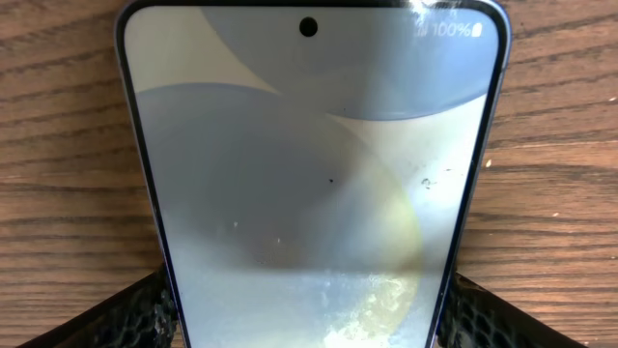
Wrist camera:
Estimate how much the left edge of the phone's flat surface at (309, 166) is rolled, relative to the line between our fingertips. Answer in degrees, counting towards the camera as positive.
-1
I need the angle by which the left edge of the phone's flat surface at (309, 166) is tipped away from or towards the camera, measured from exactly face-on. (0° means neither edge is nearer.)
1 deg away.
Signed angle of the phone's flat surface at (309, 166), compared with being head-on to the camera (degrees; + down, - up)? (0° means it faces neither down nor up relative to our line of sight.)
22
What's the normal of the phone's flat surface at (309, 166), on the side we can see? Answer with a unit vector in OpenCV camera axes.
x=-0.02, y=0.39, z=-0.92
